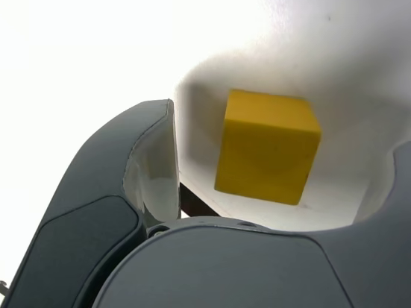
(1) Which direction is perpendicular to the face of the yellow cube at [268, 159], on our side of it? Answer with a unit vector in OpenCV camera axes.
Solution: [-0.06, 0.45, -0.89]
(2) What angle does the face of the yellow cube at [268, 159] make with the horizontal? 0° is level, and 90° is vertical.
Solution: 7°
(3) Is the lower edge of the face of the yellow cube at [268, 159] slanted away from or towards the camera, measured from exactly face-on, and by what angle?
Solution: Away by 28°
